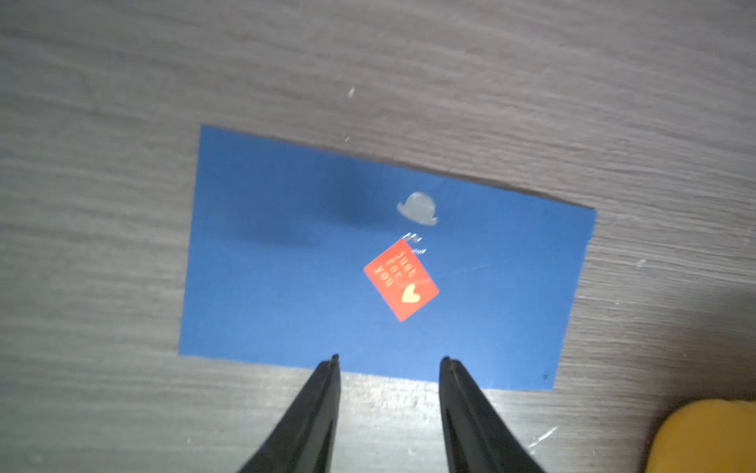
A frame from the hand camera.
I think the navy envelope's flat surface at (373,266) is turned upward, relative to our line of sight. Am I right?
no

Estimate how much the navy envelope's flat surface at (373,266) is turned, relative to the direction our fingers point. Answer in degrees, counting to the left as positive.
-8

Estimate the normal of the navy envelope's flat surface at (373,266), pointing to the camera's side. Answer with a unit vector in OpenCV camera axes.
[0.11, 0.15, -0.98]

